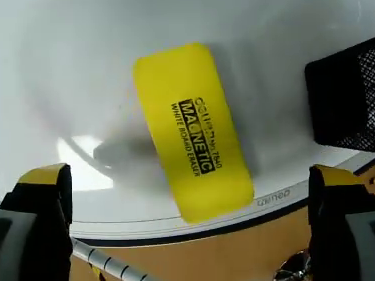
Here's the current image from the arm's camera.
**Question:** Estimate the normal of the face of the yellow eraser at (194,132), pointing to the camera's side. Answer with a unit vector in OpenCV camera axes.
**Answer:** x=0.01, y=0.14, z=-0.99

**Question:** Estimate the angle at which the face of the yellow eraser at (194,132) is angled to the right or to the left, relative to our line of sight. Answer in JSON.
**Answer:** {"direction": "right", "degrees": 3}

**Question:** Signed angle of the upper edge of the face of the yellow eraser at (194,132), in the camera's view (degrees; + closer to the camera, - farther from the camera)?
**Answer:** 6

